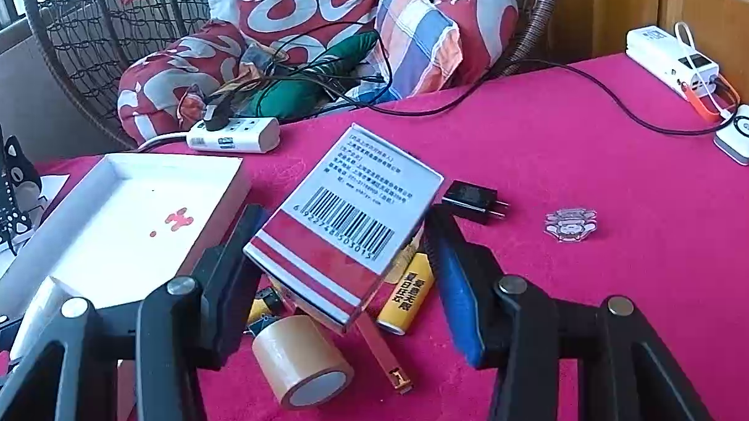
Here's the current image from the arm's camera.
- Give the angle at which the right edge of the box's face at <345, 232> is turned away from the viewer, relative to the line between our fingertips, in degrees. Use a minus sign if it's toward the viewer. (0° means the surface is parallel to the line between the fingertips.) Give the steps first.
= Normal (right, down, forward): [0.01, -0.41, -0.91]
Line between the fingertips: [1.00, -0.01, 0.08]
Result: -3
